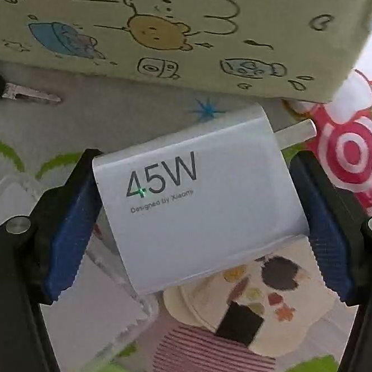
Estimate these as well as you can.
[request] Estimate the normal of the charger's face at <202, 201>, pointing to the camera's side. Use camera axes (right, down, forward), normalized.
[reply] [-0.04, 0.03, -1.00]
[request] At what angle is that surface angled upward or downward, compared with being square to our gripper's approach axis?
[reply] up by 33°
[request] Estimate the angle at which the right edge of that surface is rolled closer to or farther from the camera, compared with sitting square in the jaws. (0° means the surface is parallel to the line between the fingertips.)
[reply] 0°
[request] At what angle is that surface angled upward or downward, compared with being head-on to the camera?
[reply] down by 4°
